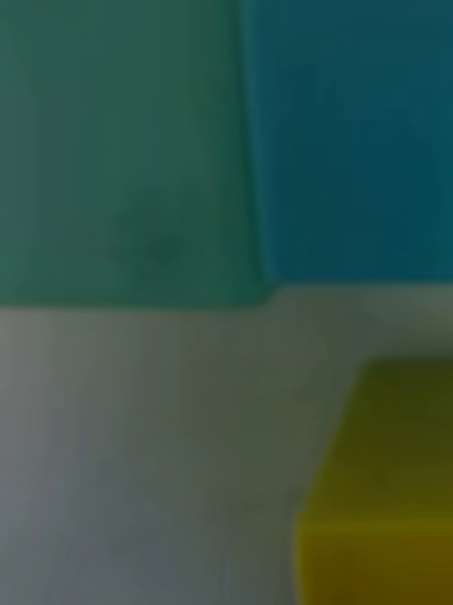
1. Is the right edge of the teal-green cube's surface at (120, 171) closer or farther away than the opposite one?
closer
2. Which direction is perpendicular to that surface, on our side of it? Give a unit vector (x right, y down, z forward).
(-0.29, 0.18, -0.94)
